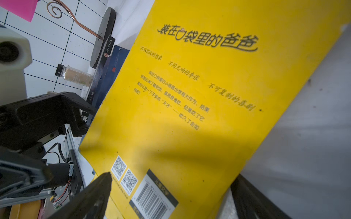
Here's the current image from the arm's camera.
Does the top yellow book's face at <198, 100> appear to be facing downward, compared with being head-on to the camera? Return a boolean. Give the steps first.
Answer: Normal (right, down, forward): [-0.46, -0.17, -0.87]
Result: false
